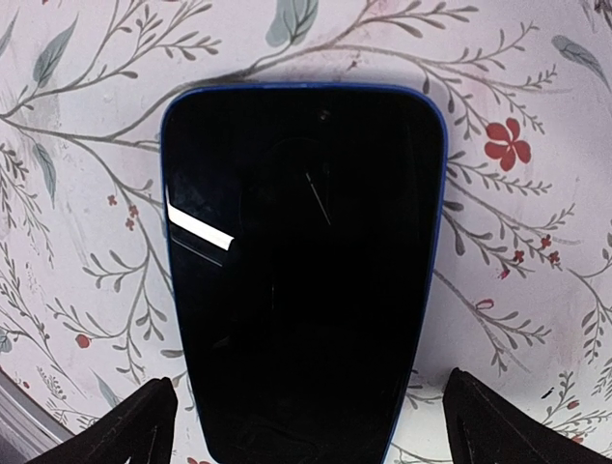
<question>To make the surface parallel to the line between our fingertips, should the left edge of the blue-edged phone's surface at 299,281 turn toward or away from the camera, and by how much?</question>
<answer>turn it toward the camera by 9°</answer>
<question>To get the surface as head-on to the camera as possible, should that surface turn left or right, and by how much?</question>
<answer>turn it right by 11°</answer>
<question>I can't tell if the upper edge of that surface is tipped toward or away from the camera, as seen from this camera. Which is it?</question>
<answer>toward</answer>
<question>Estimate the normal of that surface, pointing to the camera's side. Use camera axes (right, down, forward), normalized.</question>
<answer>x=-0.16, y=0.29, z=-0.94</answer>
